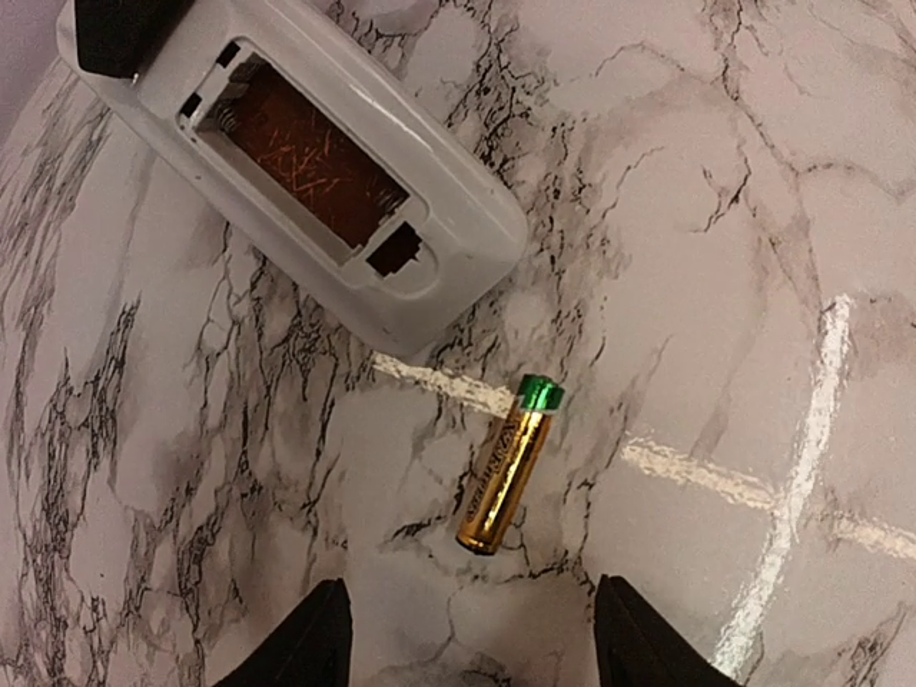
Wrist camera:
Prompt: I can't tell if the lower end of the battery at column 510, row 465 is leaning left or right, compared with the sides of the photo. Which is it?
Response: Left.

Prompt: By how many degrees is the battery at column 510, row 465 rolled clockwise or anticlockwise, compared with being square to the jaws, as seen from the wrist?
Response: Clockwise by 26°.

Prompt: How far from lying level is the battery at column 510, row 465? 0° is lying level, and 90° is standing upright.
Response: 4°.

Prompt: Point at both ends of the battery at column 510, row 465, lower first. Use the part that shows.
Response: column 471, row 552 and column 546, row 377

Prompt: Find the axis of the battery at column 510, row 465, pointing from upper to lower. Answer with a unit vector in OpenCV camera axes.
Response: (-0.38, 0.93, -0.04)

